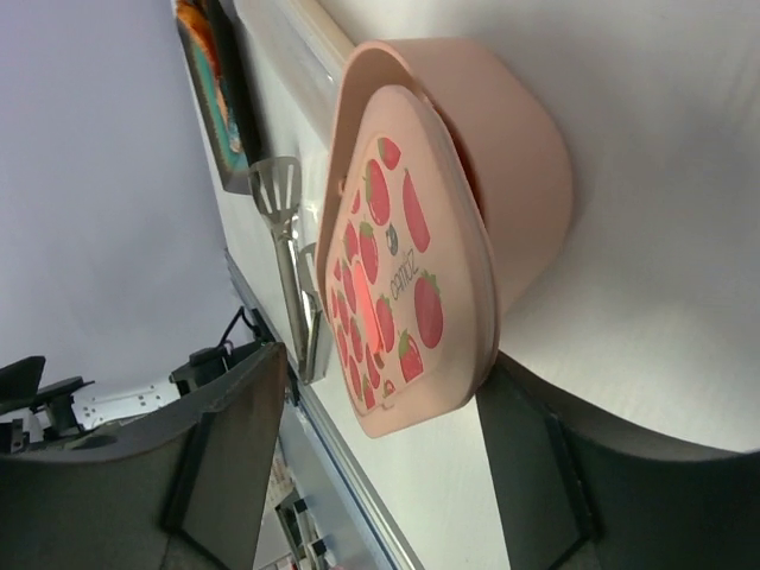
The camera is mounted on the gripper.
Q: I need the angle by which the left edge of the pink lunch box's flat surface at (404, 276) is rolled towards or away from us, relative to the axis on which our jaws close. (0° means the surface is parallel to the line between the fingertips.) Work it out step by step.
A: Normal (right, down, forward): [-0.93, 0.18, -0.33]
Line between the fingertips: [1.00, -0.01, -0.01]
Result: away from us by 68°
